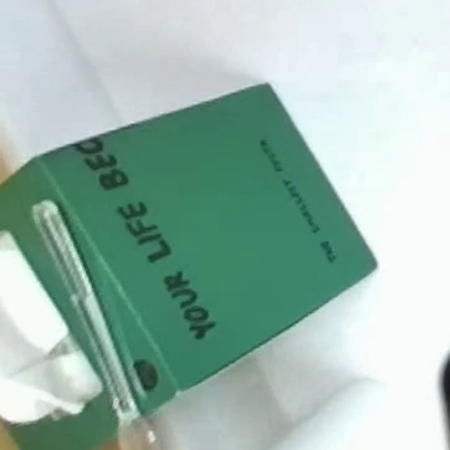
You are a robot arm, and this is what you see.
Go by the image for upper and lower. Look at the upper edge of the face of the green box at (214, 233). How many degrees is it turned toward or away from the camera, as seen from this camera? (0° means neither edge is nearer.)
away by 24 deg
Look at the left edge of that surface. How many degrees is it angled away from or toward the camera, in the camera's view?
toward by 31 deg
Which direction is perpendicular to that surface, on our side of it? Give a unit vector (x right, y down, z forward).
x=0.48, y=-0.37, z=-0.79
